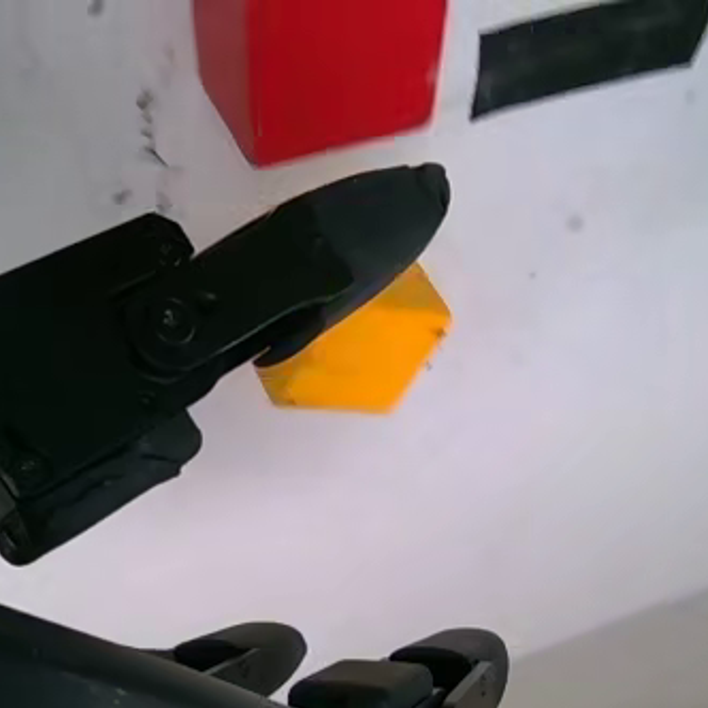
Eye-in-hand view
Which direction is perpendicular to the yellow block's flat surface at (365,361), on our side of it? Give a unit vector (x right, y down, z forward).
[0.38, 0.71, -0.59]
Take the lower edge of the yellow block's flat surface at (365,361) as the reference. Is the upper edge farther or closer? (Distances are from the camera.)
Closer.
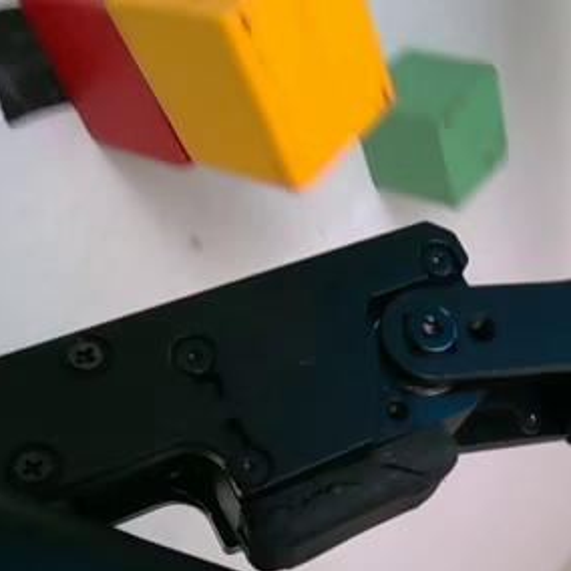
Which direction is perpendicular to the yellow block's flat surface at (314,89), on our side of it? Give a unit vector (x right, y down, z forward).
[0.68, 0.28, -0.67]
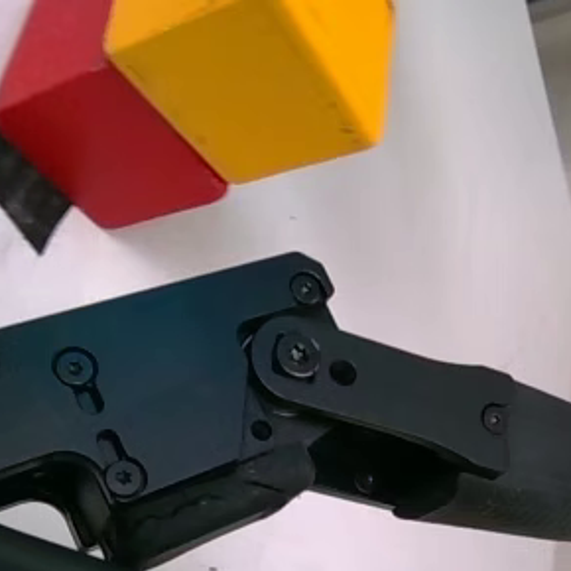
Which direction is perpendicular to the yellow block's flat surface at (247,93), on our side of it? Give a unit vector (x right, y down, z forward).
[-0.14, 0.86, -0.50]
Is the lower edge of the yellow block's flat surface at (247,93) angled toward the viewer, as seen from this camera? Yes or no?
No.
